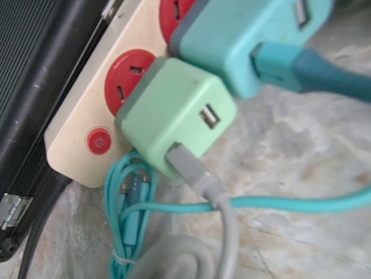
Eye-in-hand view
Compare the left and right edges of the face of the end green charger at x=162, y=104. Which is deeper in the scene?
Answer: Left.
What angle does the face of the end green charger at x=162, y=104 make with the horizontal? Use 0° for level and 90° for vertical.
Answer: 4°.
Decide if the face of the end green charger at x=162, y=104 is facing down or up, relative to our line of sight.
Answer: Up.
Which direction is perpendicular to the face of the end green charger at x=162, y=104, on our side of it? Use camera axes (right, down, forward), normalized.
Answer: (-0.34, -0.35, -0.87)
